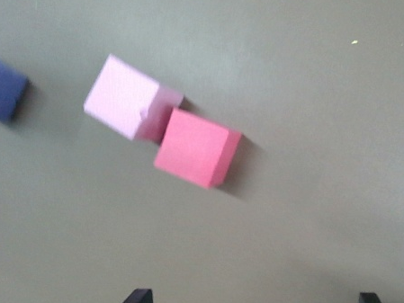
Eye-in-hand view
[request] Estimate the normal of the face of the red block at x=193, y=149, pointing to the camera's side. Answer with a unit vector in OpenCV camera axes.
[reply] (-0.32, 0.00, -0.95)
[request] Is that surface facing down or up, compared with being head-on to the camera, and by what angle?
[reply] 0 degrees.
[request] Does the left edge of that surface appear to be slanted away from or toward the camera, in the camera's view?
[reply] Away.
